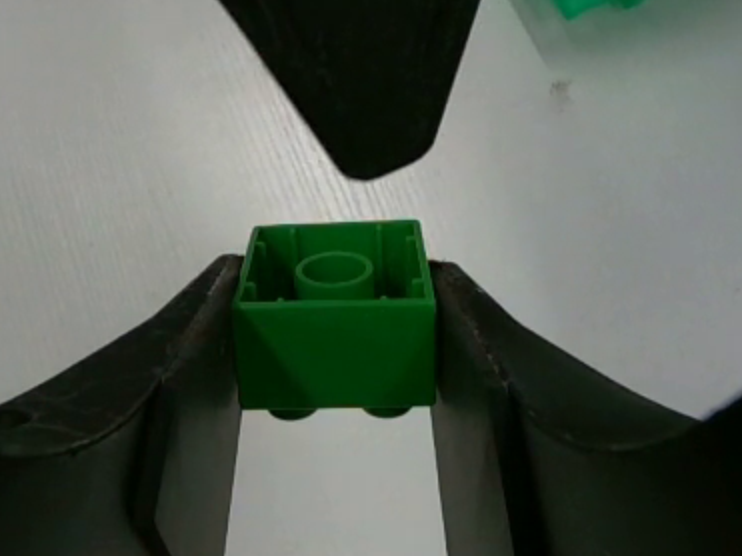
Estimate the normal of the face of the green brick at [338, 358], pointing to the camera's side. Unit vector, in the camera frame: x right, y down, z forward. [0.01, 0.42, -0.91]
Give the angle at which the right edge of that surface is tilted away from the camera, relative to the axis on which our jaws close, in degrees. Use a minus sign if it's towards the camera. -1
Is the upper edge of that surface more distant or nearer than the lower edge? nearer
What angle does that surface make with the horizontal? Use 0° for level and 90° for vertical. 38°
